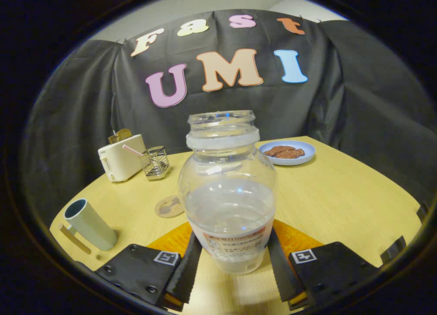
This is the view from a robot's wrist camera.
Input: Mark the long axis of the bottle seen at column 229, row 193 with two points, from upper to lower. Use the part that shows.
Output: column 221, row 111 and column 239, row 274
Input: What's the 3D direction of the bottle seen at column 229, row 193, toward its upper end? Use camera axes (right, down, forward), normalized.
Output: x=-0.08, y=-1.00, z=-0.04
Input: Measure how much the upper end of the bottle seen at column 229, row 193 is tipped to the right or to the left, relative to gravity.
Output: 8° to the right
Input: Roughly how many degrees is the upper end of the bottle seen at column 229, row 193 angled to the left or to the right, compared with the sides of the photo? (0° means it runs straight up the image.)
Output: 6° to the left
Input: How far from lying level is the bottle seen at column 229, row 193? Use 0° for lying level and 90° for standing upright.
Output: 70°
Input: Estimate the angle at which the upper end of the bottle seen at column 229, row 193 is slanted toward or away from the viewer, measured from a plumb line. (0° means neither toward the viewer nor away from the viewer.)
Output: 19° away from the viewer
